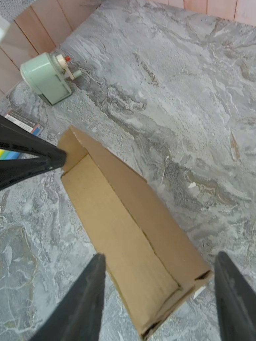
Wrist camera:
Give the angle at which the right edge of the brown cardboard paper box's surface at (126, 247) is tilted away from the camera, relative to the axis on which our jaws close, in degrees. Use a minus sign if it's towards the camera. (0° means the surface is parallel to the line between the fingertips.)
-21

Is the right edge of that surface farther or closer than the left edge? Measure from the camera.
Closer

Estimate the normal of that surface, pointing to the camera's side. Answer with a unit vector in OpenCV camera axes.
[-0.47, -0.24, -0.85]

